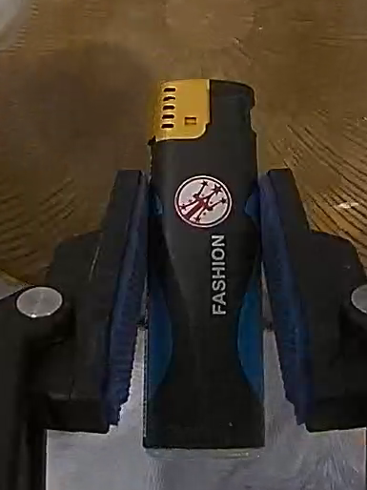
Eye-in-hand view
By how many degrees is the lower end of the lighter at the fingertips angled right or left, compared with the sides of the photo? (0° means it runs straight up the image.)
1 deg right
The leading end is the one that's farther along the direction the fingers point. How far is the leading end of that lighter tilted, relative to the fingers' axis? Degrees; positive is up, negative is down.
39
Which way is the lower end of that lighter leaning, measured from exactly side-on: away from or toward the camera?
toward the camera
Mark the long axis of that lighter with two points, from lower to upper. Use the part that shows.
(206, 451) and (202, 78)
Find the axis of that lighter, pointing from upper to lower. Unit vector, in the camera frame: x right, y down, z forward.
[-0.01, 0.96, -0.28]
